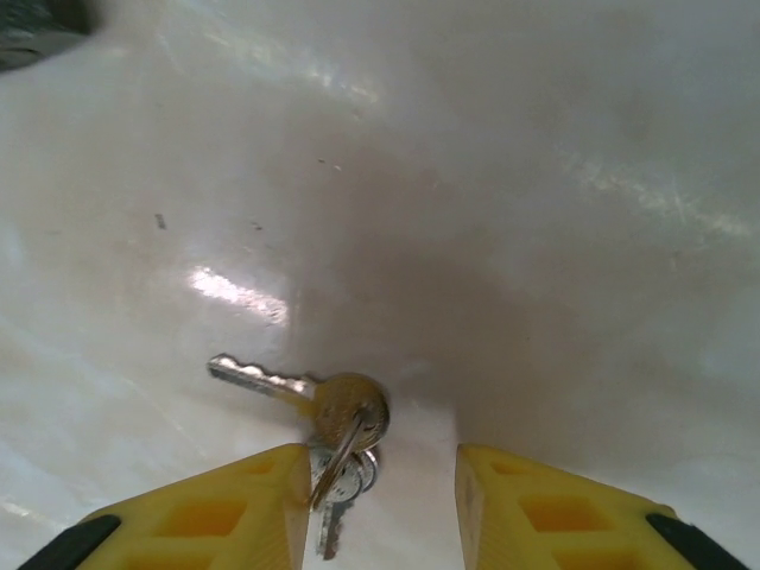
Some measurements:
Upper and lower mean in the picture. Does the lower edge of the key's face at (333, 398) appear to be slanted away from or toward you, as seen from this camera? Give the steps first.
Normal (right, down, forward): [-0.18, 0.28, -0.94]
Result: away

